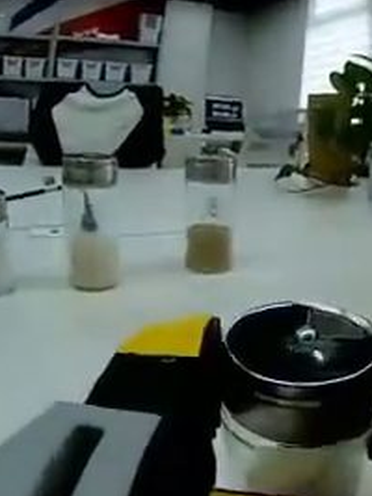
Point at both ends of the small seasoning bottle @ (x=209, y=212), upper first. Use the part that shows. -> (x=212, y=152) and (x=207, y=272)
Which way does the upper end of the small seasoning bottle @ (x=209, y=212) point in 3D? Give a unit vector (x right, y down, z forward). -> [0.03, -0.95, -0.31]
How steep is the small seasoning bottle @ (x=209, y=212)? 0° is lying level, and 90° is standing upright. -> 88°.
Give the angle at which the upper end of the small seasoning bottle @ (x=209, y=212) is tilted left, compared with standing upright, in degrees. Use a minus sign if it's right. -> -1
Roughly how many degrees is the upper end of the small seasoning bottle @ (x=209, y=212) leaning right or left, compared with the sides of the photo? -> Right by 2°.
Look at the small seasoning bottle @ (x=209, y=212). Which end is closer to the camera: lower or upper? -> Upper.
